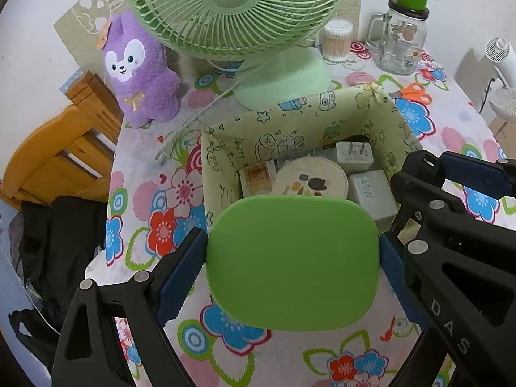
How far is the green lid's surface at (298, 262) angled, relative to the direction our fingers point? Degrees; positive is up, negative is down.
31
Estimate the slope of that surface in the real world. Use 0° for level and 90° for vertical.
12 degrees.
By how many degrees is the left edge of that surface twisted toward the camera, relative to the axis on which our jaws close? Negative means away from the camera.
-2
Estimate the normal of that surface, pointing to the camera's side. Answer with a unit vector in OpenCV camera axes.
(-0.16, -0.17, -0.97)
